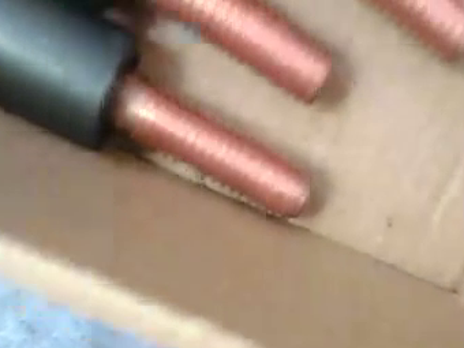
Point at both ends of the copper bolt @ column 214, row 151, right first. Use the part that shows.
column 308, row 201 and column 113, row 97

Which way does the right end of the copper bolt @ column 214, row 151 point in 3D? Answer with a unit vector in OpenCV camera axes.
[0.89, 0.45, 0.05]

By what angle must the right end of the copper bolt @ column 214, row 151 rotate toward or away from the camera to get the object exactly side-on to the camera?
Turn it 1° toward the camera

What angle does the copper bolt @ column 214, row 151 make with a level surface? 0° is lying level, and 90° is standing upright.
4°

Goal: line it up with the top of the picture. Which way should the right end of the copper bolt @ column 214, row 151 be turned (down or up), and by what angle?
Turn it 28° up

